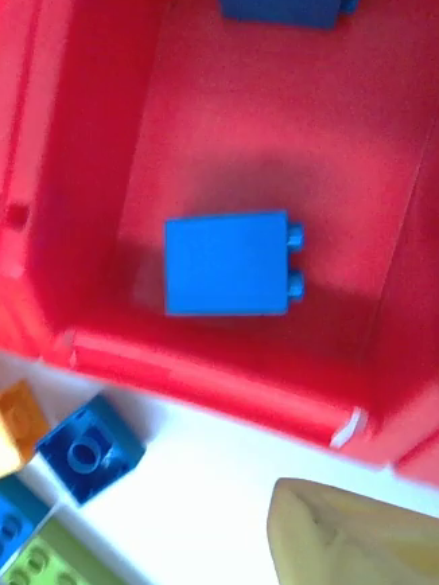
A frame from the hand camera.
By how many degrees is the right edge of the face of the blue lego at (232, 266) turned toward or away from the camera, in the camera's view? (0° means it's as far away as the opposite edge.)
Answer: 5 degrees toward.
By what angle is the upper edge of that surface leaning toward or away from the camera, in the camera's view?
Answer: 1 degree toward.
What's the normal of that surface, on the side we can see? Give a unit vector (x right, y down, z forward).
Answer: x=-0.10, y=0.07, z=-0.99
